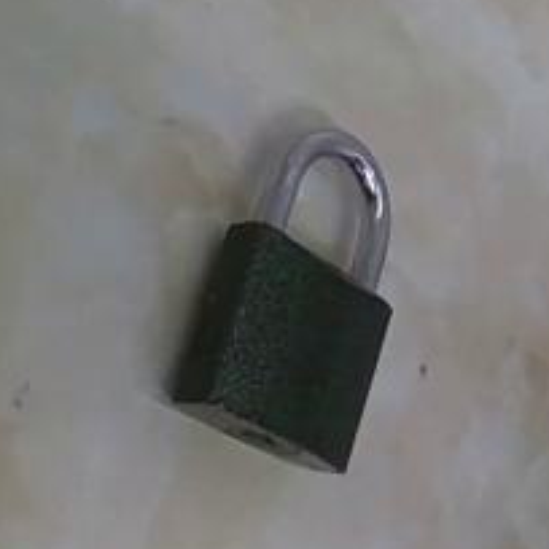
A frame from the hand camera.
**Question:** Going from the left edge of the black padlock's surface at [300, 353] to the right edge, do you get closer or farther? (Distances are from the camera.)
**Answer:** farther

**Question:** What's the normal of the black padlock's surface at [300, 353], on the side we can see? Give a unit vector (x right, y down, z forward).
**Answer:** [0.65, -0.02, -0.76]

